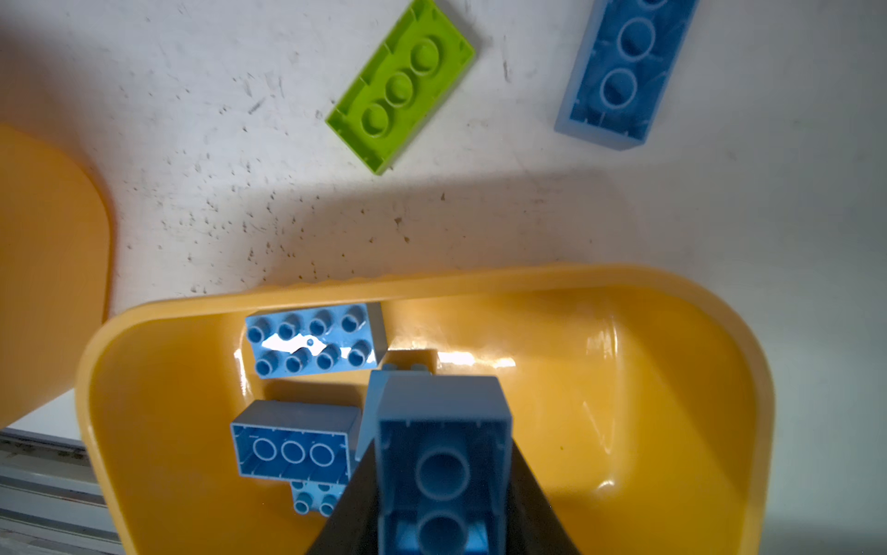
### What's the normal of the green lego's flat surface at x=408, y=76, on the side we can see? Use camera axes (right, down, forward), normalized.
[-0.06, 0.23, -0.97]

